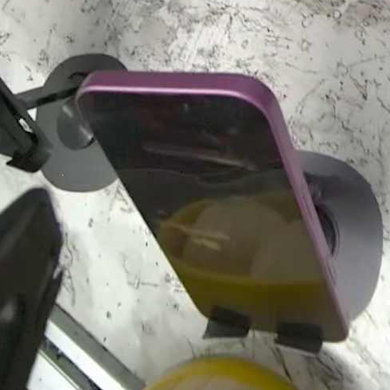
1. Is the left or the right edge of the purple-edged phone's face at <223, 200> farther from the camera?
The left edge.
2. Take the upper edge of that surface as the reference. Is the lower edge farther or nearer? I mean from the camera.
Farther.
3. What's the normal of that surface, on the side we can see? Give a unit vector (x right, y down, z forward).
[-0.31, 0.80, -0.51]
